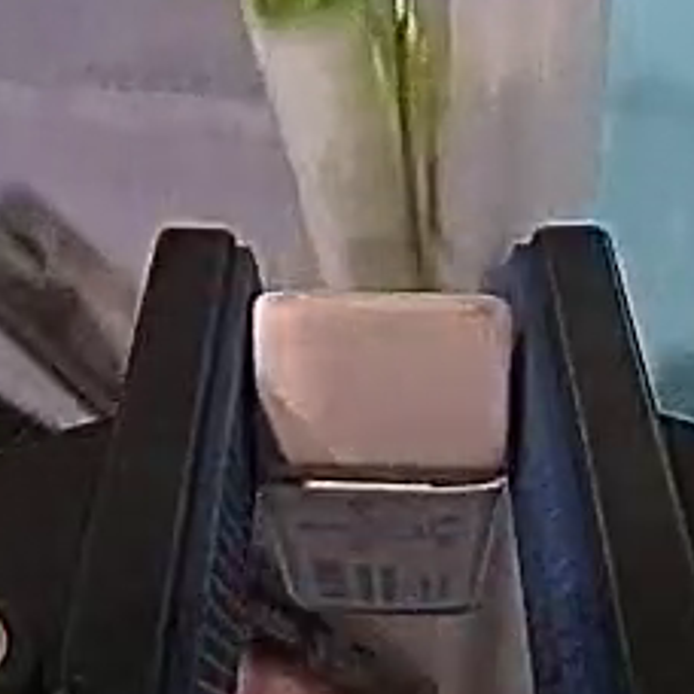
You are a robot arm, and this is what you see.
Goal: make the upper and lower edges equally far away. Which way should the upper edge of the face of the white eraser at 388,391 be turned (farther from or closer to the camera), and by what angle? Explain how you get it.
Normal (right, down, forward): x=0.07, y=-0.05, z=-1.00
Result: Turn it 1° closer to the camera.
